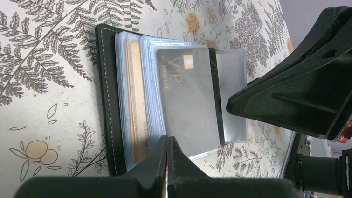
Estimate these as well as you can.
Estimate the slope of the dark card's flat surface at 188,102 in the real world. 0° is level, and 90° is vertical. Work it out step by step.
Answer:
Normal (right, down, forward): x=0.52, y=-0.04, z=-0.85
Up: x=0.70, y=-0.15, z=-0.69
Result: 15 degrees
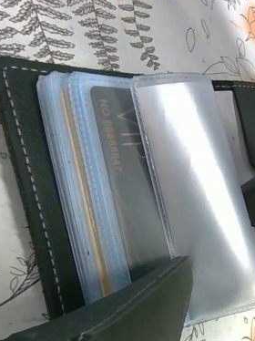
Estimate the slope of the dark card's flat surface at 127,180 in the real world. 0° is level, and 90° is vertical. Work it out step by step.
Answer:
Normal (right, down, forward): x=0.31, y=-0.15, z=-0.94
Up: x=0.47, y=-0.20, z=-0.86
Result: 10 degrees
